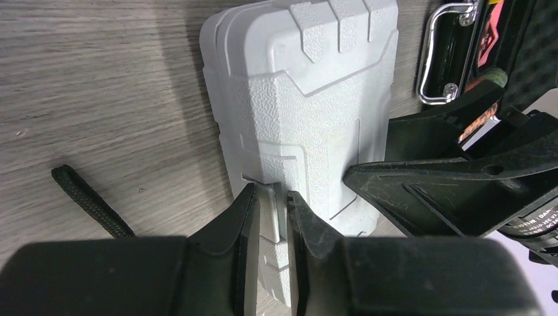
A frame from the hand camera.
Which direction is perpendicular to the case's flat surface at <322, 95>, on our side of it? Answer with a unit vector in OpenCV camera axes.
(0.67, 0.33, -0.67)
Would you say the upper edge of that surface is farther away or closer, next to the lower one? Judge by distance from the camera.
Closer
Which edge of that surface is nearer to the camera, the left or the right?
The left edge
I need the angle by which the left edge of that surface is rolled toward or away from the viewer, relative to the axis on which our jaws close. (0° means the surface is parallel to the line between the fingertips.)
42 degrees toward the viewer
